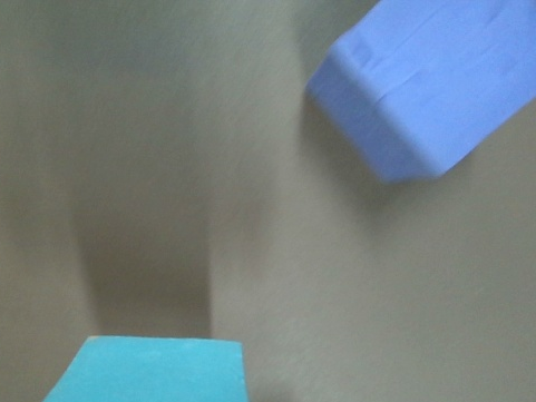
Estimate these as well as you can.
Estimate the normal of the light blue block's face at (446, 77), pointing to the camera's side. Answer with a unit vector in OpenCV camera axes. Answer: [0.07, 0.01, -1.00]
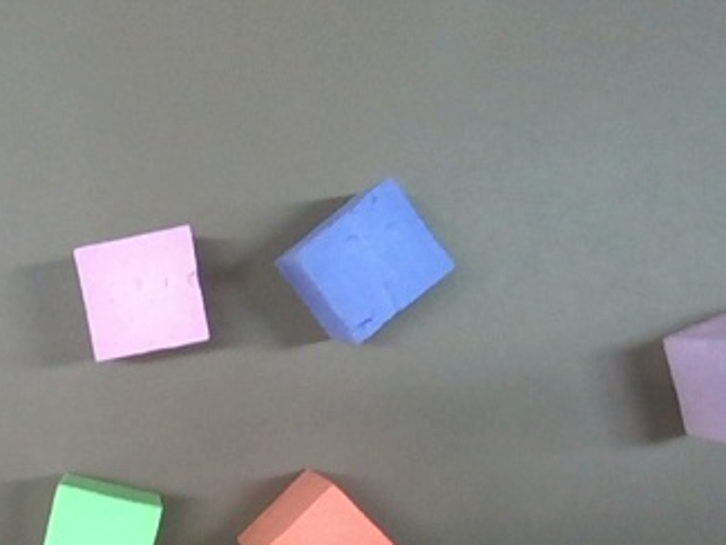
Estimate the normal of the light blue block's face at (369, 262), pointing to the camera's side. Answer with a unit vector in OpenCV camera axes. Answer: [0.25, -0.02, -0.97]
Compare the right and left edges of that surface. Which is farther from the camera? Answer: The right edge
